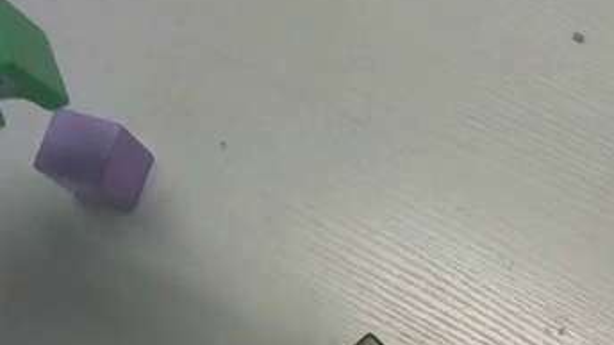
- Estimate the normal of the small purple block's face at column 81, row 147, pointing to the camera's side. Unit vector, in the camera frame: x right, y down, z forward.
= [-0.24, -0.40, -0.88]
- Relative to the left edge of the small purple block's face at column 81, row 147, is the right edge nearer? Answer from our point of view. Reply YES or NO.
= YES
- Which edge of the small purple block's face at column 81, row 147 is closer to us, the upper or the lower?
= lower
